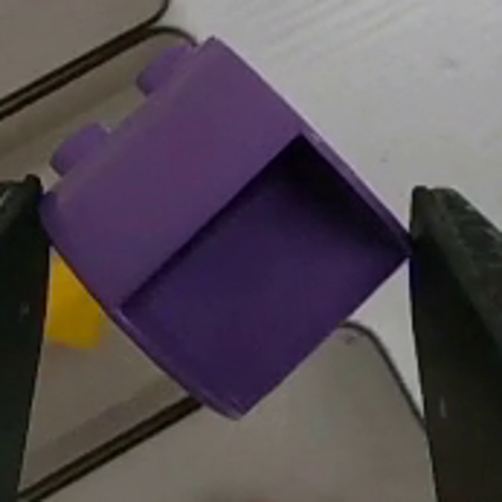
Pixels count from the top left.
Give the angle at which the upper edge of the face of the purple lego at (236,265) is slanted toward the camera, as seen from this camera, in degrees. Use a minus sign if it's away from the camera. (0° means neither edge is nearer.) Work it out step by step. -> Normal (right, down, forward): (0.07, 0.23, -0.97)
Result: 14
